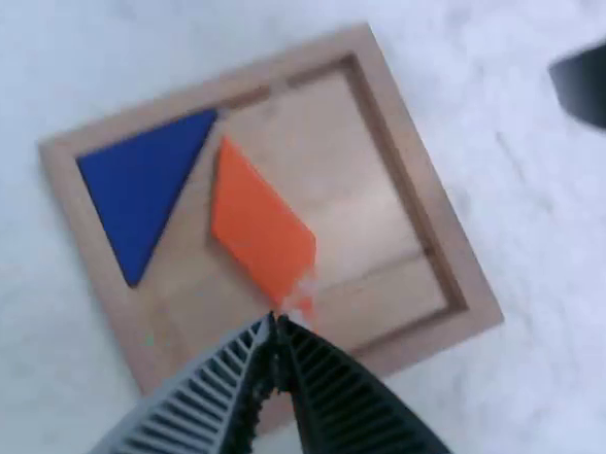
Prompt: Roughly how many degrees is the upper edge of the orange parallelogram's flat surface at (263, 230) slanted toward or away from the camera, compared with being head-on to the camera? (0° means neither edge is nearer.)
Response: Away from the camera by 2°

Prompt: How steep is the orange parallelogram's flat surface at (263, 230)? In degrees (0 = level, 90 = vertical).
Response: 1°

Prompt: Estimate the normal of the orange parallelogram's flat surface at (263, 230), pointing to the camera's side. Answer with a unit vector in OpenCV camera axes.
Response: x=0.09, y=-0.03, z=-1.00

